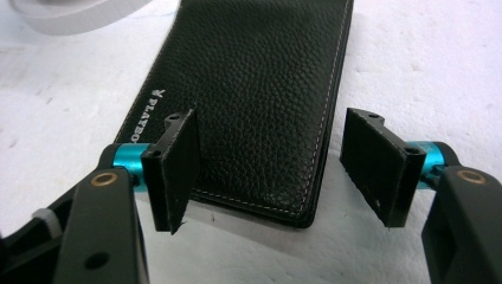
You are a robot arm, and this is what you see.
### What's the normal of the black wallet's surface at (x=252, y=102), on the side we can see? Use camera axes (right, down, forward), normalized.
[-0.22, -0.40, -0.89]

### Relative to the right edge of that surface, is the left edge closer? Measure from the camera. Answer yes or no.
No

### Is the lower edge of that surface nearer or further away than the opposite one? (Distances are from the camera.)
Nearer

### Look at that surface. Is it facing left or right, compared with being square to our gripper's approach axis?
Left

